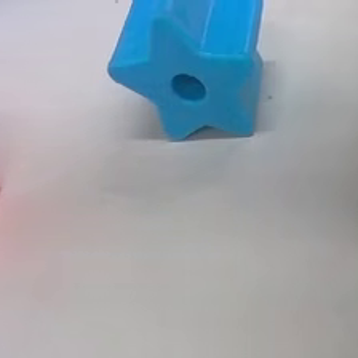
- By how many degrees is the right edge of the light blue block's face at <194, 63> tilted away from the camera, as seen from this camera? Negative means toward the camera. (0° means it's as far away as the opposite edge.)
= -17
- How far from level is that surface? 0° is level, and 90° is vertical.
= 89 degrees.
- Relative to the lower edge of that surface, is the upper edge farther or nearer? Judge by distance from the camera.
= Nearer.
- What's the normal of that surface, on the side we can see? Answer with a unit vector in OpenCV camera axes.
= (-0.25, 0.68, -0.69)
